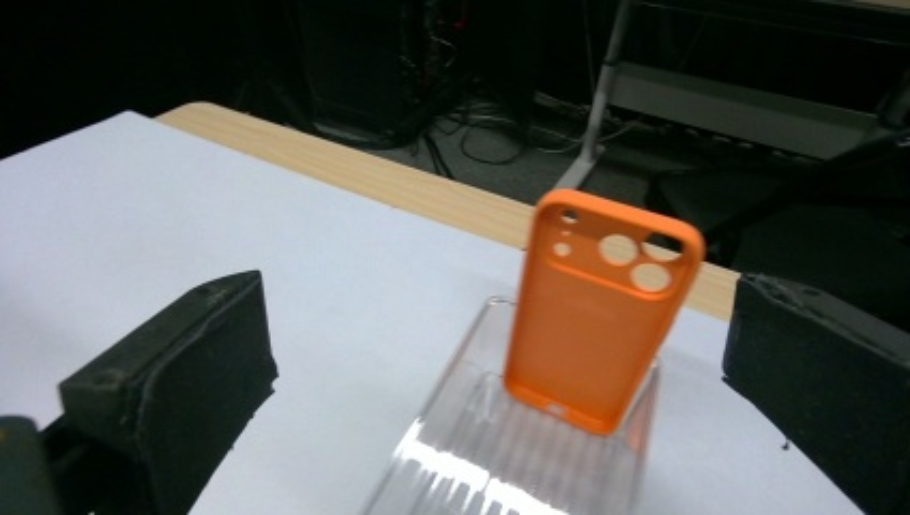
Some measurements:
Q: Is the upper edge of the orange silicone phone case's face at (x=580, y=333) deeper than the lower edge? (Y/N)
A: N
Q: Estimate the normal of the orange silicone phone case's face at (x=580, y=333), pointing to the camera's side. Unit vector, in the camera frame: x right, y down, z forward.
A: [-0.43, 0.55, -0.71]
